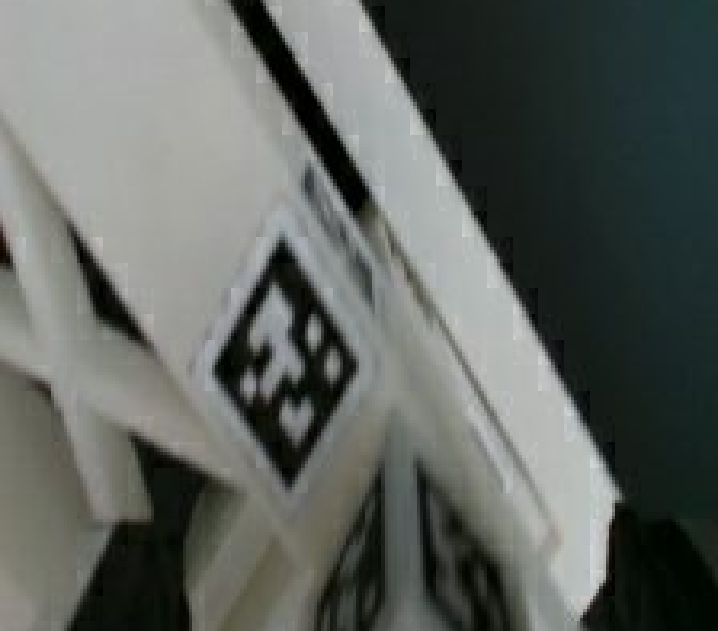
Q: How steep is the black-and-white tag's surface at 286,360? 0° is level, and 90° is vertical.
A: 2 degrees.
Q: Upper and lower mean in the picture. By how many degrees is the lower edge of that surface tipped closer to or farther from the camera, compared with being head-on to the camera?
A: Farther by 20 degrees.
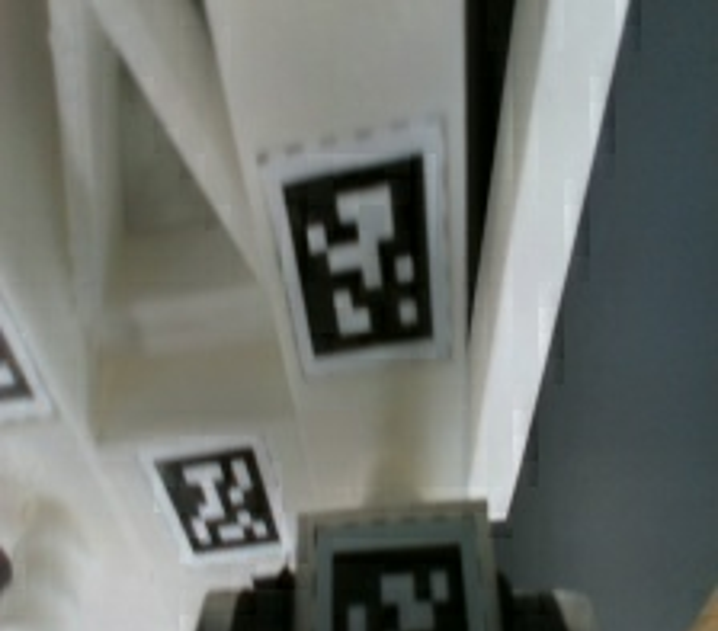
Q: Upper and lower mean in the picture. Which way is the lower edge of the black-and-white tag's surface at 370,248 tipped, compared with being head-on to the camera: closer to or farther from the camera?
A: Farther.
